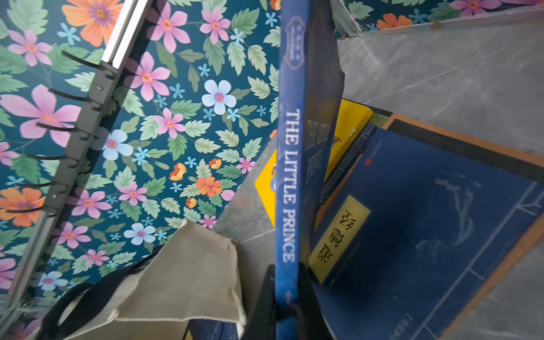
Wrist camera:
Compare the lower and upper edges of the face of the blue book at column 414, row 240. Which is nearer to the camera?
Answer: Lower.
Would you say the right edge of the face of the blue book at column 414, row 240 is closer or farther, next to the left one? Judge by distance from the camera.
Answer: Closer.
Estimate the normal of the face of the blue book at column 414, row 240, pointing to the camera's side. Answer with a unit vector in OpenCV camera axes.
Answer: (-0.77, -0.39, -0.51)
